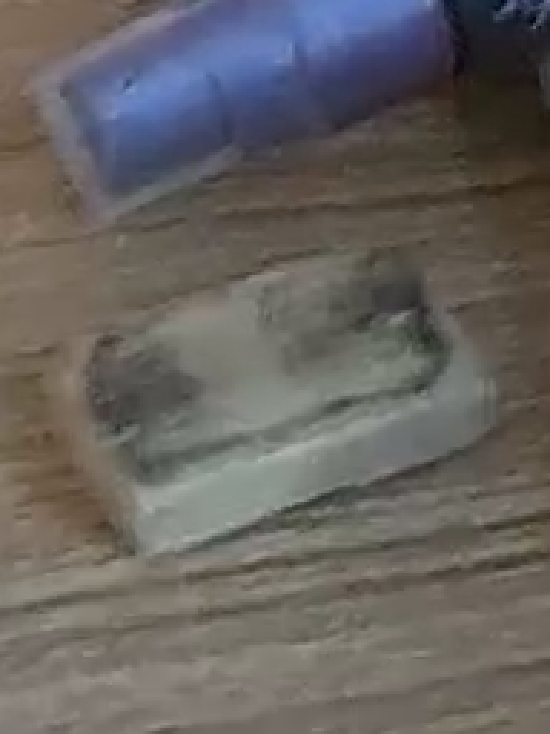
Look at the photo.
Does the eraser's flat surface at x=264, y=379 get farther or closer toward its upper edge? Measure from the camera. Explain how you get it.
Normal (right, down, forward): x=0.05, y=-0.66, z=-0.75
Result: farther
